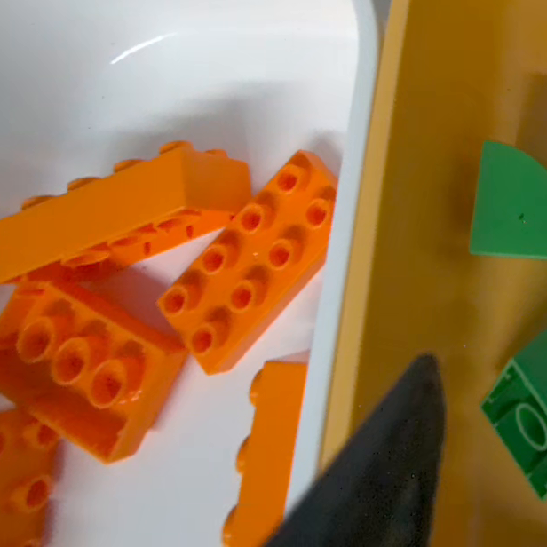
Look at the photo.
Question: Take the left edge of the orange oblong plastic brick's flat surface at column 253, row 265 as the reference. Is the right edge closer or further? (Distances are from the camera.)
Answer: closer

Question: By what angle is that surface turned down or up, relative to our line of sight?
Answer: 3° up

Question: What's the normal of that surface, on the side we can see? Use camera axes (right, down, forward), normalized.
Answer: (-0.53, -0.03, -0.84)

